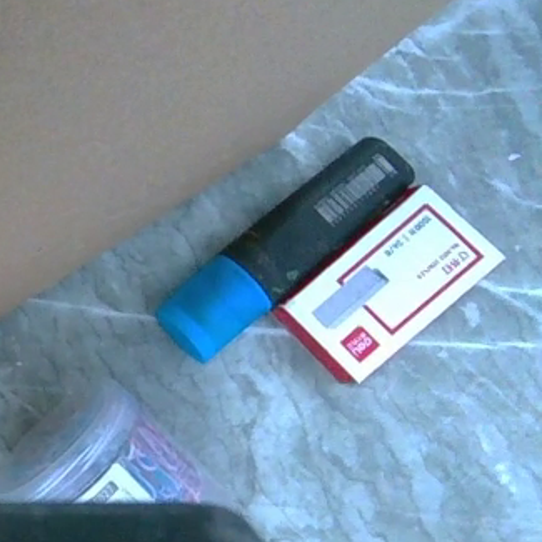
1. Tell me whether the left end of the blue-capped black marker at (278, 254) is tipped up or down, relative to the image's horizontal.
Down.
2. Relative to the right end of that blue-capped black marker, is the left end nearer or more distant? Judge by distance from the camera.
Nearer.
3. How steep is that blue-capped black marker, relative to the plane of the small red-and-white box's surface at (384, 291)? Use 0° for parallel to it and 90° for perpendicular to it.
2°.
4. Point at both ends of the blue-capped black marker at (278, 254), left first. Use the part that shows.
(174, 341) and (399, 153)
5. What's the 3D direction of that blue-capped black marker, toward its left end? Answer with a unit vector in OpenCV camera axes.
(-0.66, 0.63, -0.40)
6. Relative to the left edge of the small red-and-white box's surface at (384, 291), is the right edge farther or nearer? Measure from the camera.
Farther.
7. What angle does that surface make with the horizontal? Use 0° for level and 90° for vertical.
1°.
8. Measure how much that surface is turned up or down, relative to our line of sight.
Up by 7°.
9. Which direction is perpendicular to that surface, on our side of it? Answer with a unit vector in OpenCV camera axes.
(0.38, -0.14, -0.91)
